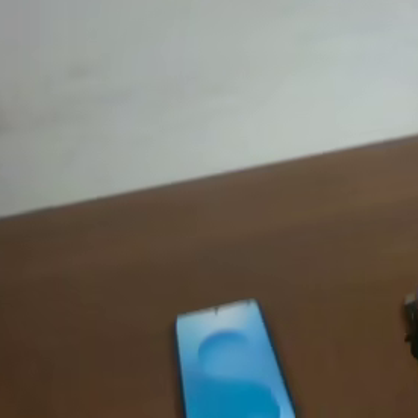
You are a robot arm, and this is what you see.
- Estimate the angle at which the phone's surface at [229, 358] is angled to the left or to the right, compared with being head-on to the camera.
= to the left by 10 degrees
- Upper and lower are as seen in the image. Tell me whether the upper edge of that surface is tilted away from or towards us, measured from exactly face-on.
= away from us
